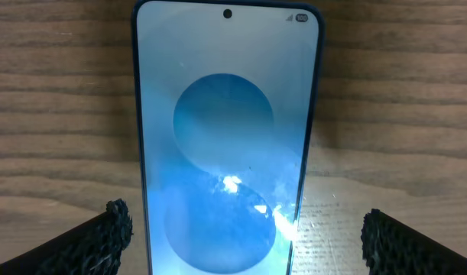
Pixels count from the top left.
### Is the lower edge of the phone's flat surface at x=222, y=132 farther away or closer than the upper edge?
farther away

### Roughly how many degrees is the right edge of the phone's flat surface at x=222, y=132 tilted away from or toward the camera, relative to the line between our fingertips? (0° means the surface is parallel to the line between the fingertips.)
away by 1°

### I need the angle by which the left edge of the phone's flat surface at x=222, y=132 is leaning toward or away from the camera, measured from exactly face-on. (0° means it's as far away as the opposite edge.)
away by 4°

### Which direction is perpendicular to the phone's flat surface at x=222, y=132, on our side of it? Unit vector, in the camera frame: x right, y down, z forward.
(-0.03, 0.30, -0.95)

